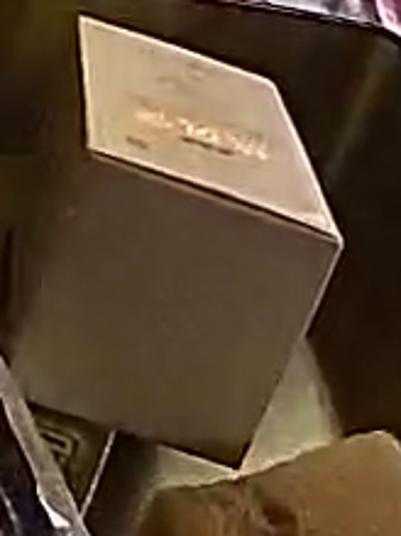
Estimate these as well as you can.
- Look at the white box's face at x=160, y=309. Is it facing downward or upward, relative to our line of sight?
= Down.
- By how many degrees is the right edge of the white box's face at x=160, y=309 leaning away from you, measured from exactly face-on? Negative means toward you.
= 6
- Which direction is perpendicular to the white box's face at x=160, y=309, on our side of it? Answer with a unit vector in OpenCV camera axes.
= x=0.12, y=0.40, z=-0.91
